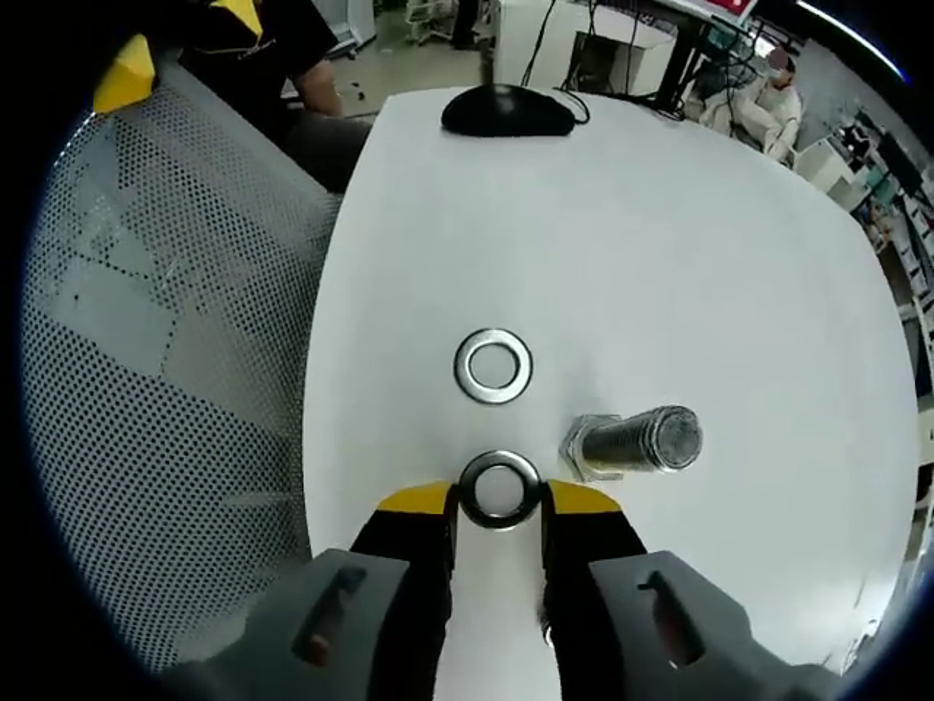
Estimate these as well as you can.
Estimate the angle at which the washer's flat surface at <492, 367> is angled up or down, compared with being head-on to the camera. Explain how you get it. Normal (right, down, forward): (-0.05, -0.34, -0.94)
Result: 17° up
